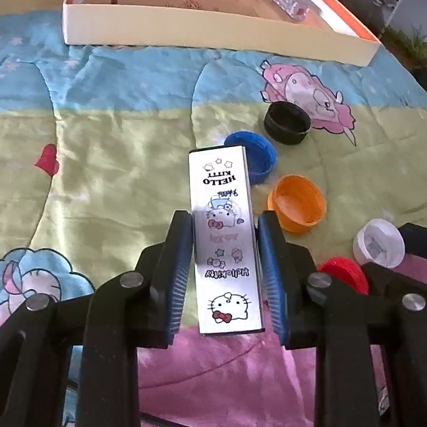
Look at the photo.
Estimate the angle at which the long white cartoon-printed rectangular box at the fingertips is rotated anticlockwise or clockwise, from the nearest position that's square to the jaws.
Anticlockwise by 5 deg.
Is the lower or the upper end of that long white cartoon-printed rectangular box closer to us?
Lower.
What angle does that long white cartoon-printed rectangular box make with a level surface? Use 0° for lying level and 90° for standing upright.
12 deg.
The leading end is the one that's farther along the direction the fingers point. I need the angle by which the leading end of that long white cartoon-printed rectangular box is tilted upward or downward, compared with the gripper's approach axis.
Up by 46 deg.
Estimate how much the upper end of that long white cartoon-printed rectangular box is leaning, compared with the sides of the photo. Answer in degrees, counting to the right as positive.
-4
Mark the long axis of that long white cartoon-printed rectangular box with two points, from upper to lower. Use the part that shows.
<218, 146> and <230, 334>
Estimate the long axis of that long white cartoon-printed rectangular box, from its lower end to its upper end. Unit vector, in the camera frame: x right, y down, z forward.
(-0.05, -0.96, 0.26)
